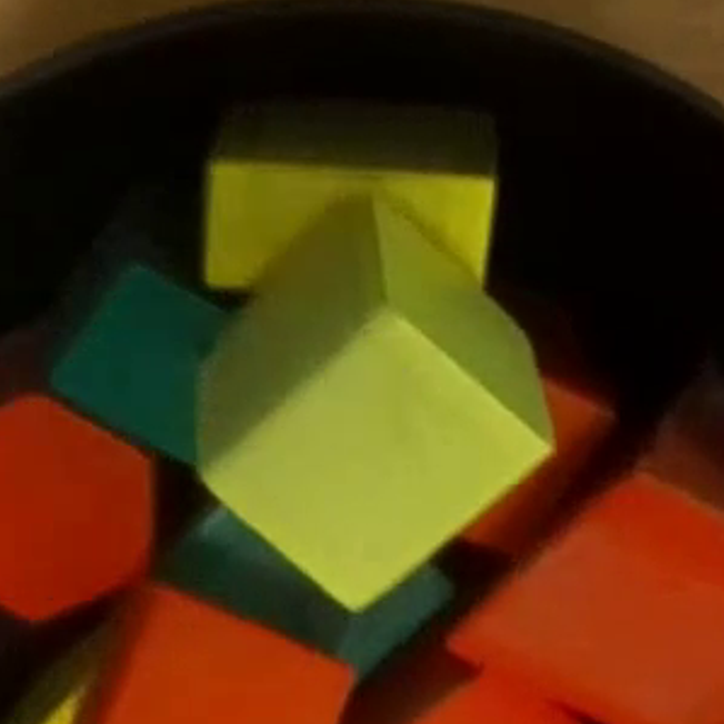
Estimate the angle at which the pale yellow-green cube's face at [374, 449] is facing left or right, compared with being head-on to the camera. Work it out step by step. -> Normal (right, down, forward): [-0.03, 0.39, -0.92]
Result: 1 degree left.
